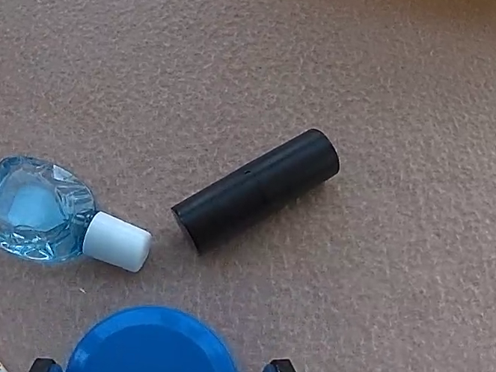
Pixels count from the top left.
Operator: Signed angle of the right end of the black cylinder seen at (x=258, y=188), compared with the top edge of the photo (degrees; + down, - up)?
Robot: -32
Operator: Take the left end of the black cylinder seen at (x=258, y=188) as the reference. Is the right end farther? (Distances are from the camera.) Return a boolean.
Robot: true
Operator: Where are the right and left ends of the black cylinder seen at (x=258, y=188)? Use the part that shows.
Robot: (x=331, y=143) and (x=186, y=234)
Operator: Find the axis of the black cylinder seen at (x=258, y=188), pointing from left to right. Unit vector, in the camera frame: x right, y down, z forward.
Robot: [0.82, -0.51, 0.27]
